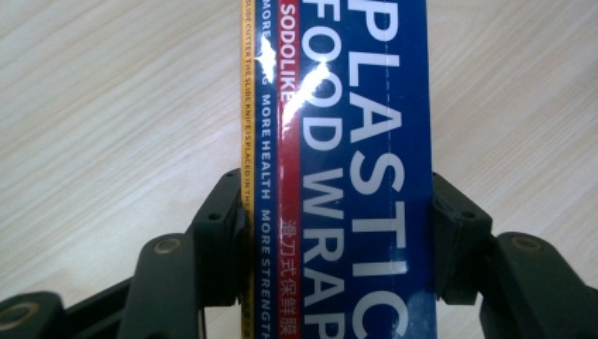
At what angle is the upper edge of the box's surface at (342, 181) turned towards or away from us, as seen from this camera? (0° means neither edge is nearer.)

Away from us by 2°

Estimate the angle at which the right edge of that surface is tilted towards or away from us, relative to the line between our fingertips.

Away from us by 6°

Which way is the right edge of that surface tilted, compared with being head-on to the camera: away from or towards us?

Away from us

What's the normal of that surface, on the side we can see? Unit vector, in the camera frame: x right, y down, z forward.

x=0.11, y=-0.07, z=-0.99

